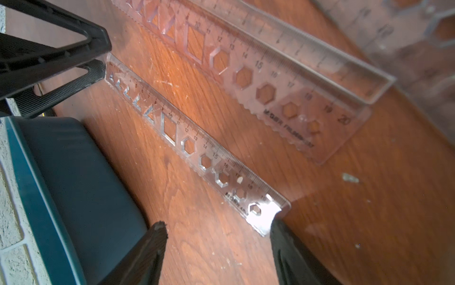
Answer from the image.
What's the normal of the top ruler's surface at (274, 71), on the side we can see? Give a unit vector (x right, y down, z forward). (-0.50, 0.16, -0.85)
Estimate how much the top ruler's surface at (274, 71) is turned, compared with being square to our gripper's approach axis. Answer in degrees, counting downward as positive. -15
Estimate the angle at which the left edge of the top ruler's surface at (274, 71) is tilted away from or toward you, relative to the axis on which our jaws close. Away by 31 deg
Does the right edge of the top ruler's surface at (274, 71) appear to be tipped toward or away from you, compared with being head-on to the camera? Toward
